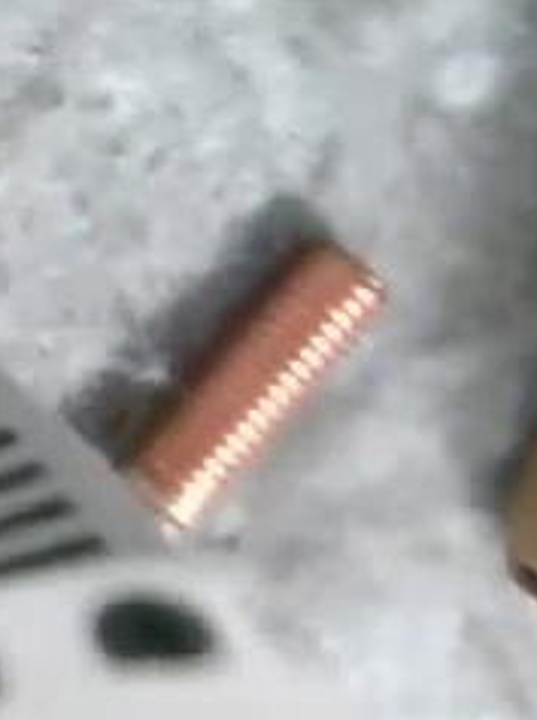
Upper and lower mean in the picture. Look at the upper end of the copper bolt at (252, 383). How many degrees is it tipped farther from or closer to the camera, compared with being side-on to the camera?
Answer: 6 degrees farther from the camera
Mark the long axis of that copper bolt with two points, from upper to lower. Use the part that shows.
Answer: (356, 259) and (149, 505)
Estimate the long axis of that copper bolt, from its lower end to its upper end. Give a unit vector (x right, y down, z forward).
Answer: [0.63, -0.77, 0.11]
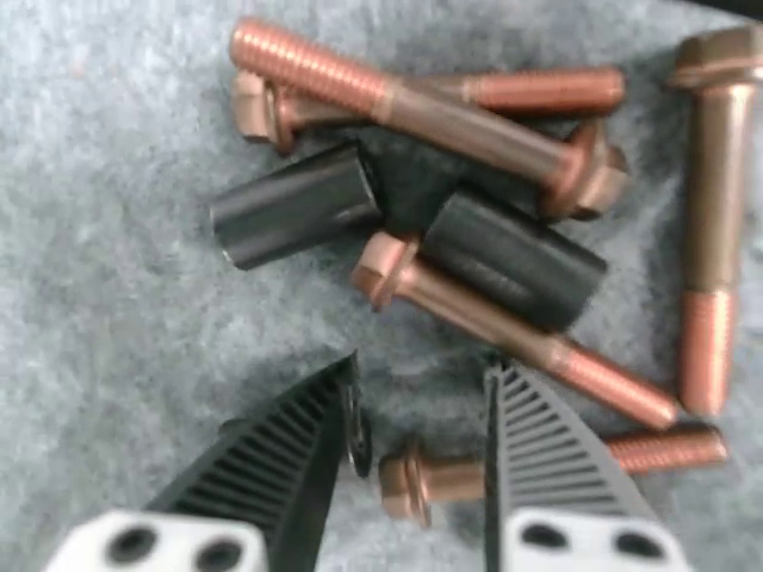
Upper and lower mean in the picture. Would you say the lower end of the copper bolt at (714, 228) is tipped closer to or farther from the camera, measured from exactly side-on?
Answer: Farther from the camera
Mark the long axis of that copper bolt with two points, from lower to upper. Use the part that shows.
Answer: (700, 414) and (727, 29)
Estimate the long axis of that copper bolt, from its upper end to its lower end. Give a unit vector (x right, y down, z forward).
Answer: [0.07, 0.97, 0.23]
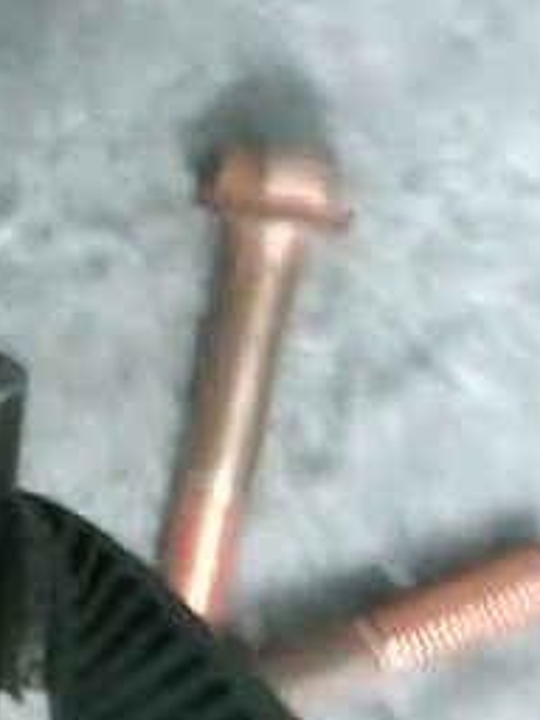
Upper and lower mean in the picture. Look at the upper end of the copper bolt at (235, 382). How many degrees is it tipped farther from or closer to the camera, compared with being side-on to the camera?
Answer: 18 degrees closer to the camera
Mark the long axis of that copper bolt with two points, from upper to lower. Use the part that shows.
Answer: (282, 151) and (188, 617)
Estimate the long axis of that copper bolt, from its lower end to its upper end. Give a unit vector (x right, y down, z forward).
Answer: [0.20, -0.94, -0.28]
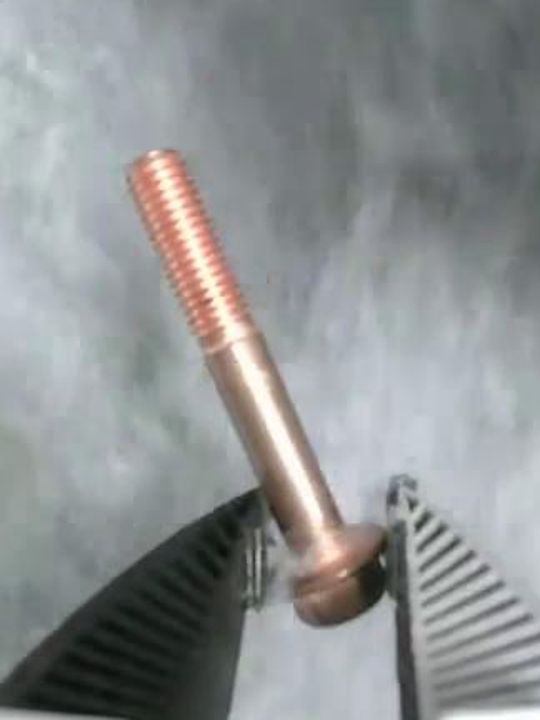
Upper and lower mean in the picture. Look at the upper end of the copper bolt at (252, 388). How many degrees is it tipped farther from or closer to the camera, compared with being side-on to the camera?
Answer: 2 degrees farther from the camera
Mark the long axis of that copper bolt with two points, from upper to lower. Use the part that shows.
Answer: (144, 154) and (357, 616)
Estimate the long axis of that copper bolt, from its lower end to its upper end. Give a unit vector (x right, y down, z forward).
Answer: [-0.42, -0.91, 0.05]
